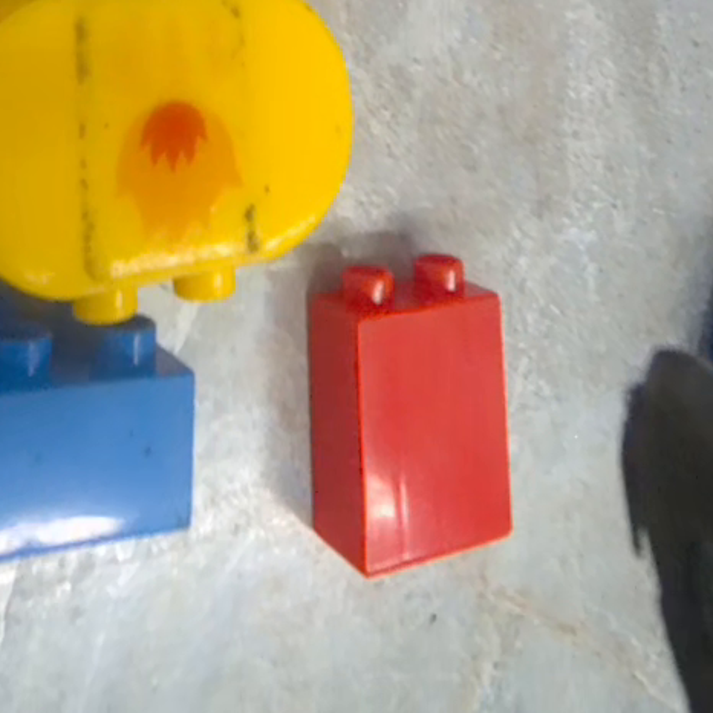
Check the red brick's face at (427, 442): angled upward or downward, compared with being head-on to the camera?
Down
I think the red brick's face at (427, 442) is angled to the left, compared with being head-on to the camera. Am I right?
Nope
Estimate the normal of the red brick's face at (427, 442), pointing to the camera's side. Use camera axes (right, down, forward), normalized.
(0.57, 0.25, -0.79)
